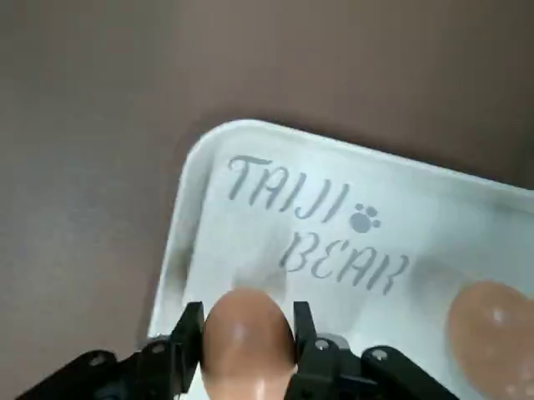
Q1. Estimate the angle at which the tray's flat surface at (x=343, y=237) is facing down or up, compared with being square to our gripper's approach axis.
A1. Down by 1 degree.

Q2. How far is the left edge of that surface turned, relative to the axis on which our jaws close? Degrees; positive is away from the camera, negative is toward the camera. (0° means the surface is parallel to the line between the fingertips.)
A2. 3

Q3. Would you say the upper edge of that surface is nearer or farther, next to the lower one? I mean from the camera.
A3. Nearer.

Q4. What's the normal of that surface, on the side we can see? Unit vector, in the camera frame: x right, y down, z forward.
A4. [-0.06, 0.13, -0.99]

